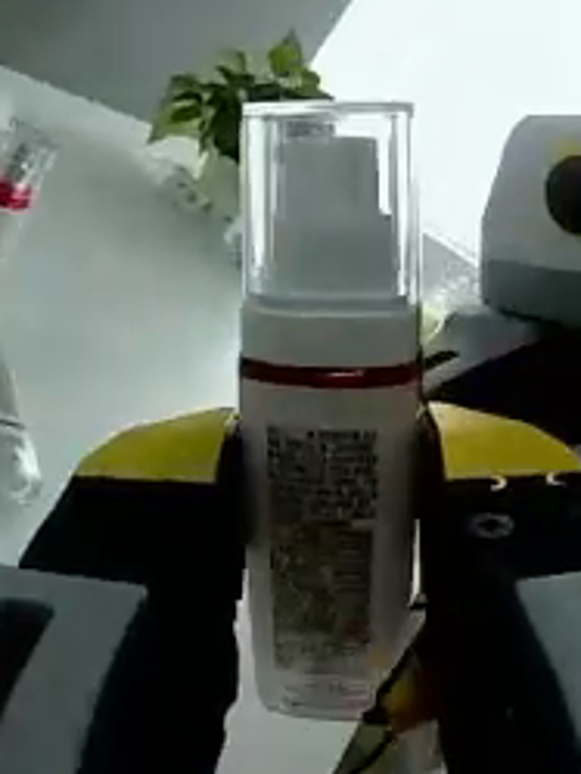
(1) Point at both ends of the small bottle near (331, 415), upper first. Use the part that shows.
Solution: (319, 104) and (343, 716)
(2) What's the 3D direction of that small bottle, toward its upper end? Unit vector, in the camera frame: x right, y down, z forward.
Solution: [-0.05, -0.93, -0.35]
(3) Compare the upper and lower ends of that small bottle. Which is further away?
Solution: The lower end.
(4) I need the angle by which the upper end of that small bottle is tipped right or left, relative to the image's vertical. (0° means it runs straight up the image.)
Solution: Left by 2 deg.
